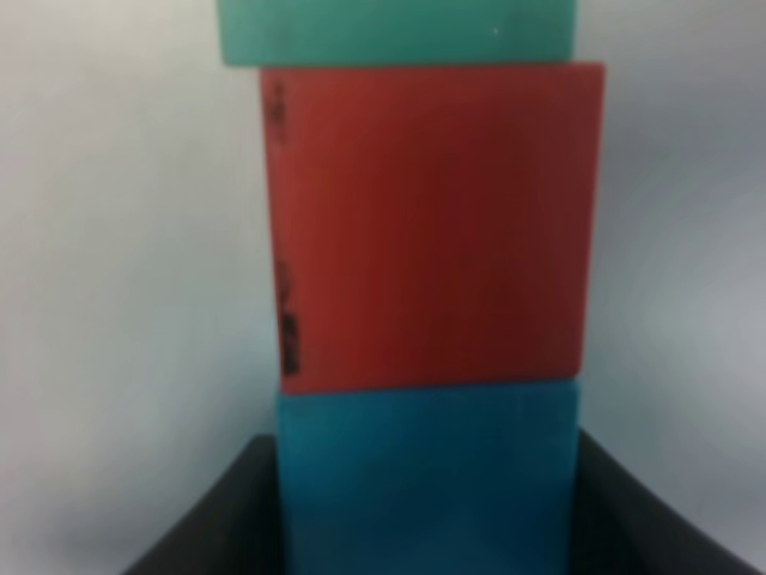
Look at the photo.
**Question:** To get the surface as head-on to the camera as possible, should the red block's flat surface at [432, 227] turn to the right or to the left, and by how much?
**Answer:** Turn it 10° to the left

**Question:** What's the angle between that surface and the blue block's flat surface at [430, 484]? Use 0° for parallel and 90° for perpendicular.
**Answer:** 3°

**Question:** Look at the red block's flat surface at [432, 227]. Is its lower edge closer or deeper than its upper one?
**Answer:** Deeper

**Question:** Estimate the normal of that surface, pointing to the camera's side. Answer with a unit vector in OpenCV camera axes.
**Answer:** x=0.11, y=0.27, z=-0.96

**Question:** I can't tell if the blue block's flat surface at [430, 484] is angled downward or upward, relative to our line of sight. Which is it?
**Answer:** Downward

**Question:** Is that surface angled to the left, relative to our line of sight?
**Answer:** No

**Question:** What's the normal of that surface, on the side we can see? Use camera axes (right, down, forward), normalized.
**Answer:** x=0.10, y=0.22, z=-0.97

